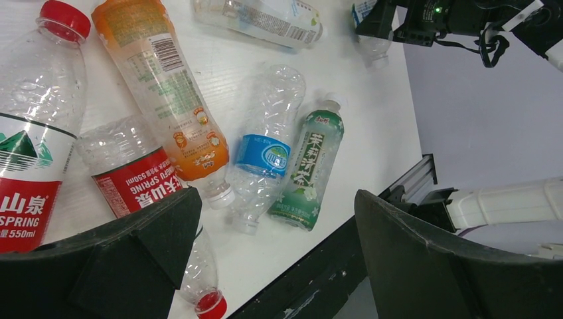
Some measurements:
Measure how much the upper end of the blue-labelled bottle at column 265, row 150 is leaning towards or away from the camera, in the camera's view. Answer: away by 14 deg
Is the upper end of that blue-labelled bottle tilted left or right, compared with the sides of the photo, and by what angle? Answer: right by 15 deg
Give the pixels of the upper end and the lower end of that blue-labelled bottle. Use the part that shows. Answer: column 288, row 66 and column 242, row 232
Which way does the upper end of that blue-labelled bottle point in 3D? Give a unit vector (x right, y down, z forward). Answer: (0.25, -0.95, 0.21)
